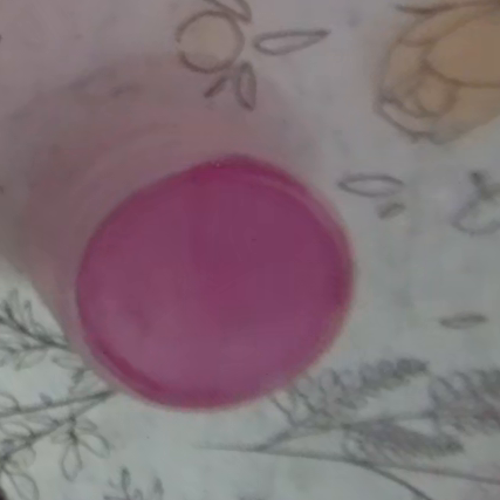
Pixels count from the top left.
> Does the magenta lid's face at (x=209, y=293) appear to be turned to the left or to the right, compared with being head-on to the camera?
Right.
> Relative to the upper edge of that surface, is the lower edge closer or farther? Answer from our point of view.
Farther.
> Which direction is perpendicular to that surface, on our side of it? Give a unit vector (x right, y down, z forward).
x=0.48, y=0.46, z=-0.75
